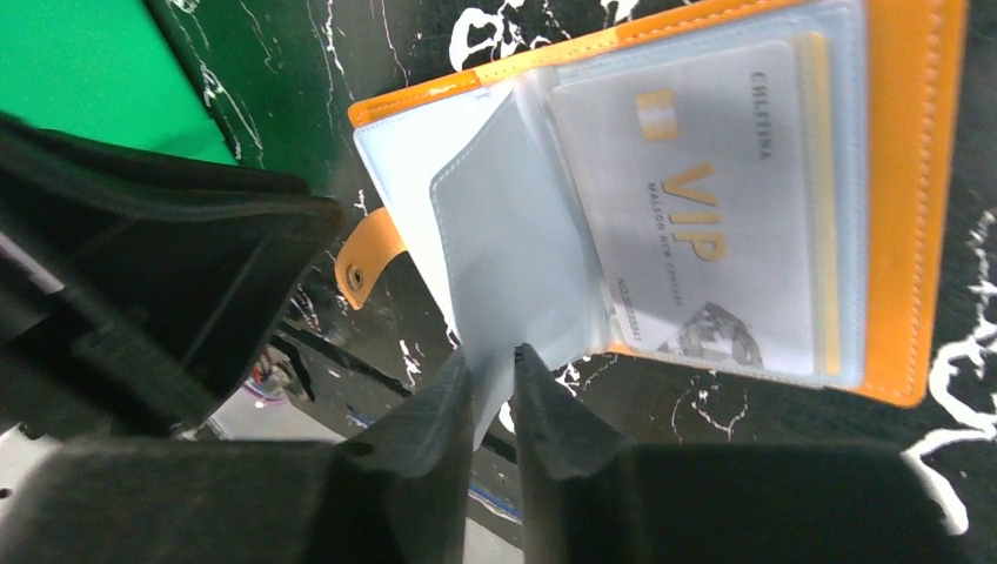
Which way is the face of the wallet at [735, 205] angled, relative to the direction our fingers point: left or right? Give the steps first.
Normal (right, down, forward): [-0.52, 0.59, -0.62]
Fingers: [-0.01, -0.76, 0.65]
Result: left
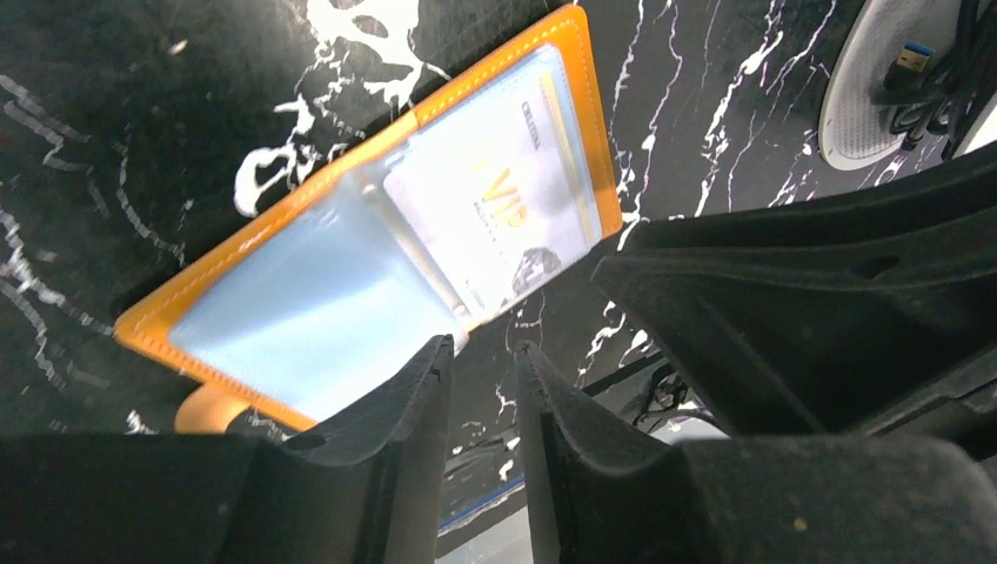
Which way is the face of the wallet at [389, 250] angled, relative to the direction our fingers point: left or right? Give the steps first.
Normal (right, down, forward): [0.51, 0.61, -0.61]
Fingers: [-0.01, -0.76, 0.65]
Result: right
